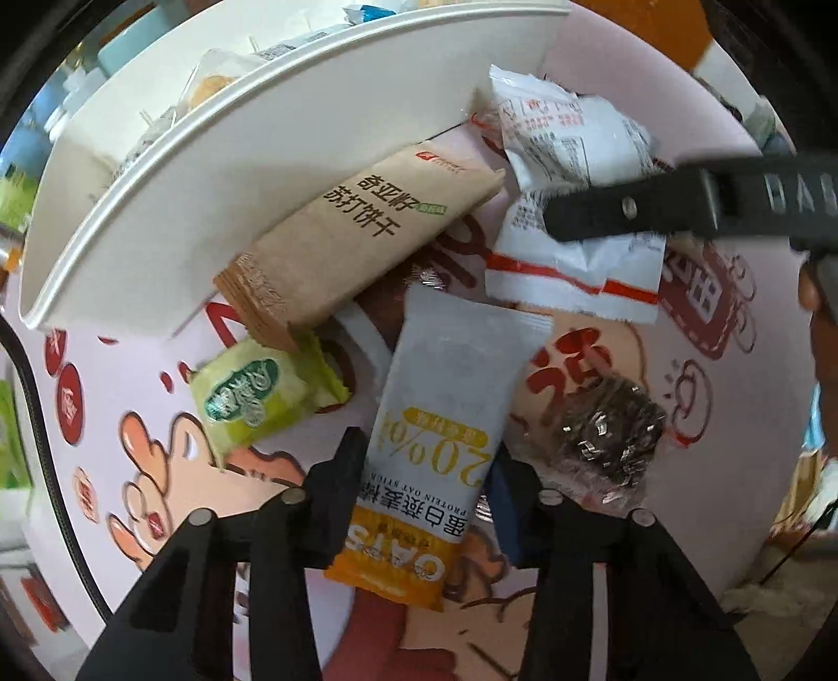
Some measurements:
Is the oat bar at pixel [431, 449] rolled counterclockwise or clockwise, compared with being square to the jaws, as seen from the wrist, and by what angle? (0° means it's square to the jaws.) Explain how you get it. Ends: upper [473, 295]; lower [383, 598]
Axis, lower to upper (right, down, forward): x=0.27, y=-0.95, z=0.16
Fingers: x=-0.02, y=-0.22, z=0.98
Result: CW by 17 deg
